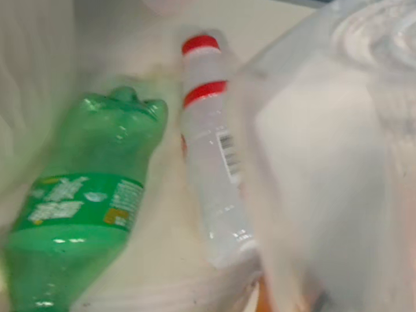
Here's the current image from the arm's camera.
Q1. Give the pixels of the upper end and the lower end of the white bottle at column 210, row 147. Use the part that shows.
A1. column 194, row 36 and column 228, row 266

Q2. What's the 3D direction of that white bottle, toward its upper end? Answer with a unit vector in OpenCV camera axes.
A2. [-0.19, -0.85, 0.49]

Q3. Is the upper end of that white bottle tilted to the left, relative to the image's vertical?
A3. Yes.

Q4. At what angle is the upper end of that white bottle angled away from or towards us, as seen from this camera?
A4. Away by 32°.

